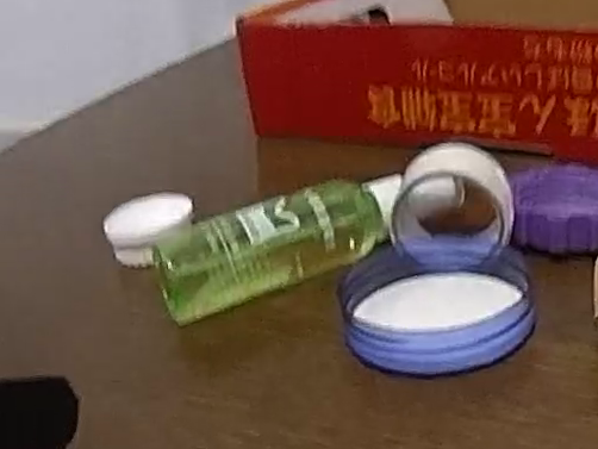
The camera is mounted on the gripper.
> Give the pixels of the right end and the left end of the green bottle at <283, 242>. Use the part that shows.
<407, 200> and <159, 287>
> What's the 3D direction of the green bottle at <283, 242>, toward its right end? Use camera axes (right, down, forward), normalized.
(0.90, -0.30, 0.32)
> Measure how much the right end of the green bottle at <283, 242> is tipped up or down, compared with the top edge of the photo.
up by 19 deg
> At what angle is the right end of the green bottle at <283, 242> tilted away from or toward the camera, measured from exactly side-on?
away by 18 deg
